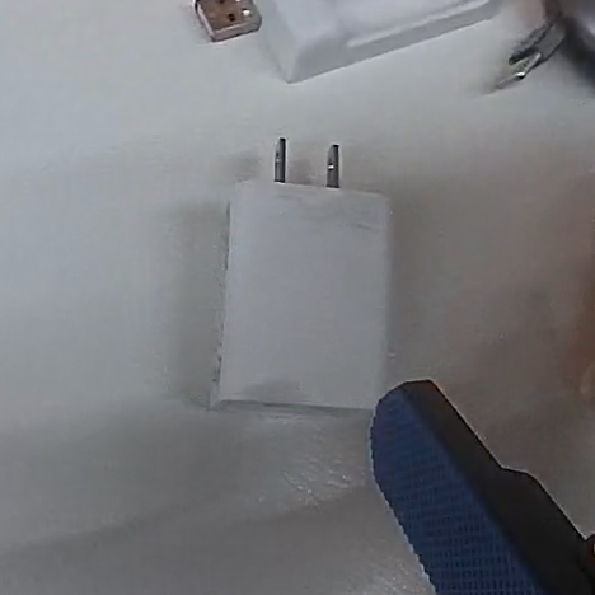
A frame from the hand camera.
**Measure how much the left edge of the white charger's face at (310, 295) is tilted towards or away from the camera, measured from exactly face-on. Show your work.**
Normal (right, down, forward): x=0.22, y=-0.22, z=-0.95
Result: Towards by 14 degrees

